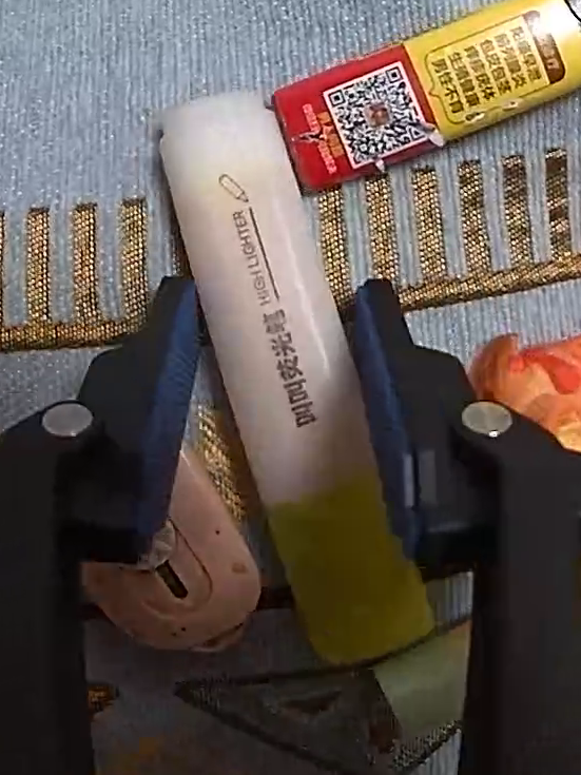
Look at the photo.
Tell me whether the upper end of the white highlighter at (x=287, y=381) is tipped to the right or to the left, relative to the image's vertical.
Left.
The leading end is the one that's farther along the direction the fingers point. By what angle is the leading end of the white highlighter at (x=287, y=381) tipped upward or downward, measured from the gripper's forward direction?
54 degrees up.
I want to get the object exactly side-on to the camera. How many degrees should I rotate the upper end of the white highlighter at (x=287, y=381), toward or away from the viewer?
Turn it 2 degrees away from the viewer.
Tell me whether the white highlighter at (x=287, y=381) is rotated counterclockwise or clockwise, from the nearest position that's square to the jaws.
CCW.
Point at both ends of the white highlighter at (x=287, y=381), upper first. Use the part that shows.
(x=216, y=94) and (x=364, y=661)
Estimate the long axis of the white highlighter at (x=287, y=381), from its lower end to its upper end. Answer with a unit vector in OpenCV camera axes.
[-0.25, -0.97, -0.04]
